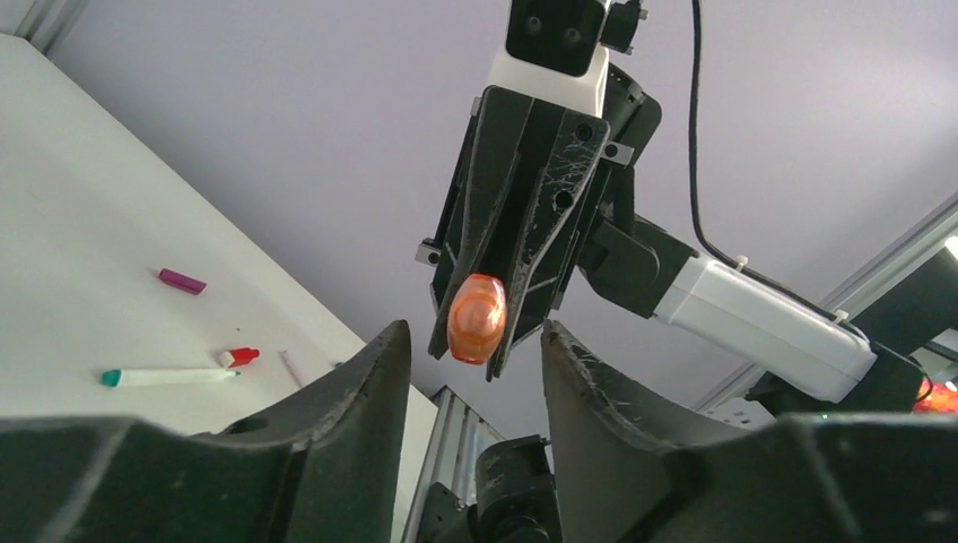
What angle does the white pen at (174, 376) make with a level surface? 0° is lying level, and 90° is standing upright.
1°
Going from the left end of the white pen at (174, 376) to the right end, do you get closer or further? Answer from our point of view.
further
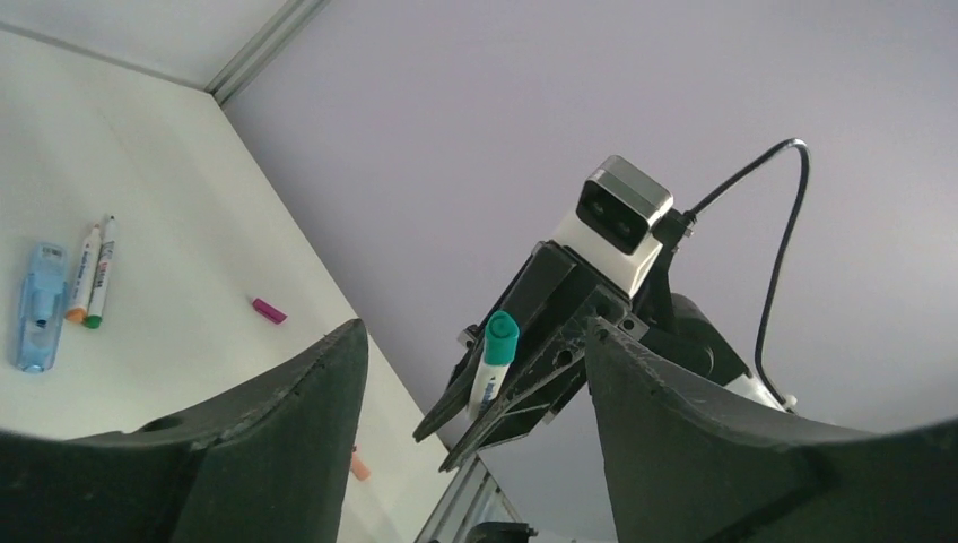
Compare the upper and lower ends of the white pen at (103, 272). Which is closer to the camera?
lower
